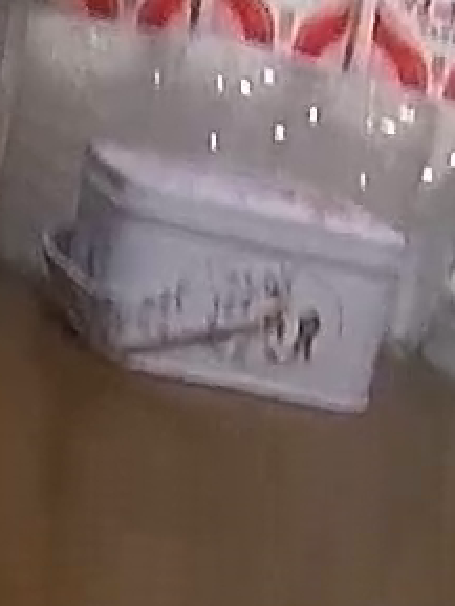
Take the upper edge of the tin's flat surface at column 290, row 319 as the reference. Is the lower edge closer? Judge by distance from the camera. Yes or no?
No.
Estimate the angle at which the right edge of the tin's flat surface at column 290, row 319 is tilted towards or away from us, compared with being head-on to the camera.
Away by 23 degrees.
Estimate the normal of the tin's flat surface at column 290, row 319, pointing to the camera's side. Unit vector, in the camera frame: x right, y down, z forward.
(0.34, 0.24, -0.91)
